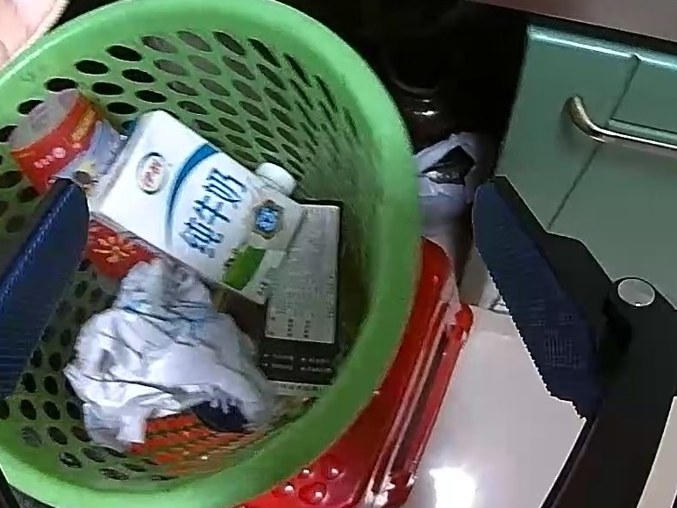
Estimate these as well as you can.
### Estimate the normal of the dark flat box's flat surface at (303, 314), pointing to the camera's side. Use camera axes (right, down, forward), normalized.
(0.20, -0.47, -0.86)

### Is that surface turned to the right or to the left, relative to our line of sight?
right

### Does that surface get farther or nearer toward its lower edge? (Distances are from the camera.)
nearer

